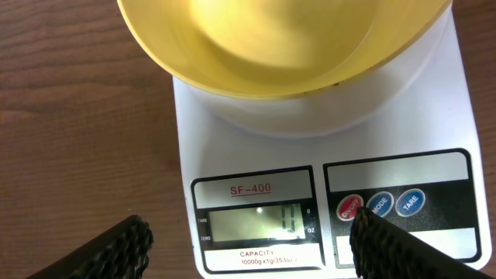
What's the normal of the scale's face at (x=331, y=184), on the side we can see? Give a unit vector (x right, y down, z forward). x=-0.18, y=0.02, z=-0.98
